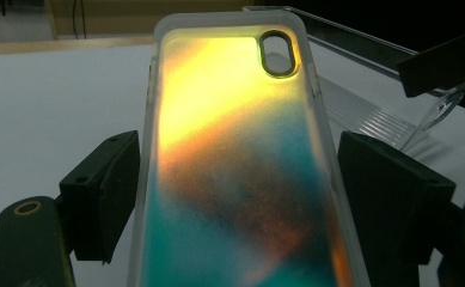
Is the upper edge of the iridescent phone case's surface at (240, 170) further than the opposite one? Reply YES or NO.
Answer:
YES
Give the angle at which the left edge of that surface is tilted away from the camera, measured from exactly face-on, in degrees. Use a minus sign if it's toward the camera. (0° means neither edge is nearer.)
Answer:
-5
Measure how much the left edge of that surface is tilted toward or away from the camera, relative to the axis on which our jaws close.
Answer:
1° away from the camera
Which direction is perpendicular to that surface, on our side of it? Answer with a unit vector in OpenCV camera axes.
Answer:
(0.05, -0.45, -0.89)
